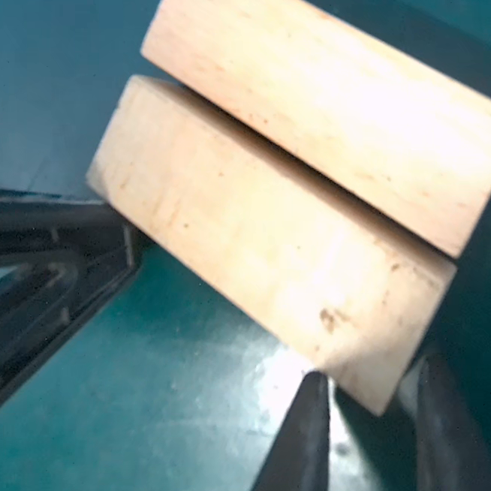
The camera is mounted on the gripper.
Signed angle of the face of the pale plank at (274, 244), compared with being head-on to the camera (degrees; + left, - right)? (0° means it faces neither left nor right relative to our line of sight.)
27

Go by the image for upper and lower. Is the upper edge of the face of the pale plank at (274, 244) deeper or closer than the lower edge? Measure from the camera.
closer

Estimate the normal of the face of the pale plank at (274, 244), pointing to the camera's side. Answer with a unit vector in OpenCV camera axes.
x=-0.50, y=0.15, z=-0.85

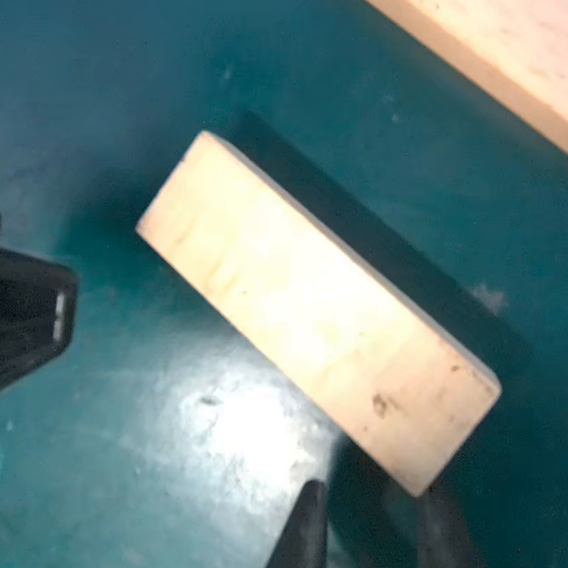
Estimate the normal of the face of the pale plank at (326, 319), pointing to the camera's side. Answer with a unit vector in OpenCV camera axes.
x=-0.32, y=0.04, z=-0.95

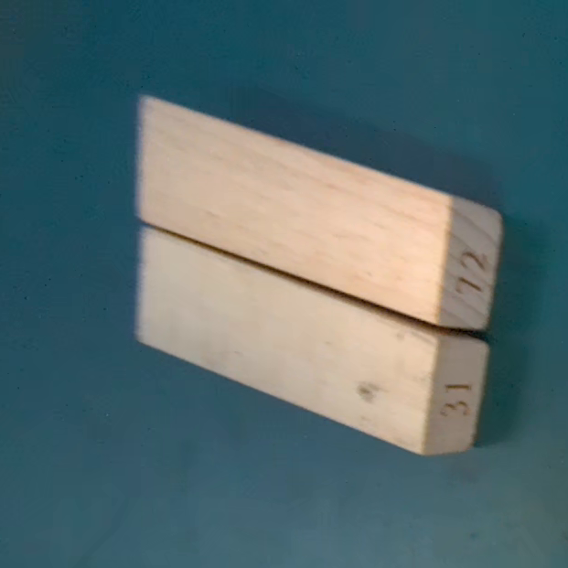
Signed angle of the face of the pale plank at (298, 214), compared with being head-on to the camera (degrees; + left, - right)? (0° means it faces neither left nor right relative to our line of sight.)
52

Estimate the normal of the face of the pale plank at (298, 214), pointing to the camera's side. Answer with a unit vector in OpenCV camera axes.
x=-0.79, y=-0.04, z=-0.61

